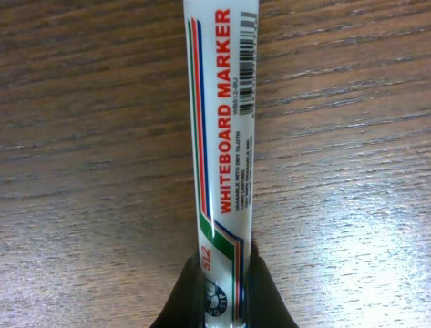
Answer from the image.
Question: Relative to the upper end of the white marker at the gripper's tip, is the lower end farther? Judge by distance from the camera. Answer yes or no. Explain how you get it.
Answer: Ends: lower (226, 327); upper (221, 0)
Axis, upper to lower (right, down, forward): [0.02, 0.94, 0.34]
Result: yes

